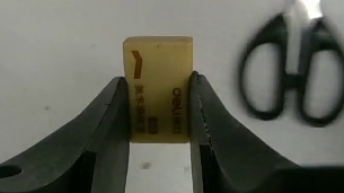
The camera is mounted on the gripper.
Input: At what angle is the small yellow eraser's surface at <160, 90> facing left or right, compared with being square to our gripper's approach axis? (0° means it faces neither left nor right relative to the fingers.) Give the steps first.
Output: Normal (right, down, forward): [0.03, 0.27, -0.96]
Fingers: [0.00, -0.85, 0.52]
Result: 4 degrees right
